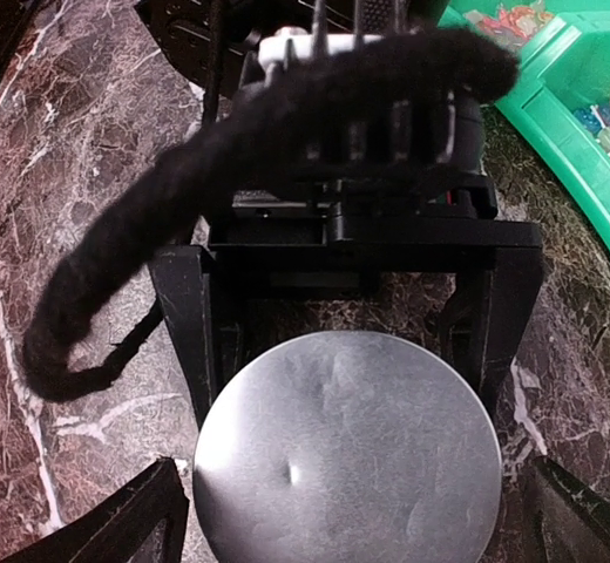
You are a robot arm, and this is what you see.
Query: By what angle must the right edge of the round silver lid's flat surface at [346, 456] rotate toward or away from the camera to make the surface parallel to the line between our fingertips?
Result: Turn it 1 degree toward the camera
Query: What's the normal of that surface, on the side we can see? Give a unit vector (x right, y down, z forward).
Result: x=-0.09, y=-0.43, z=-0.90
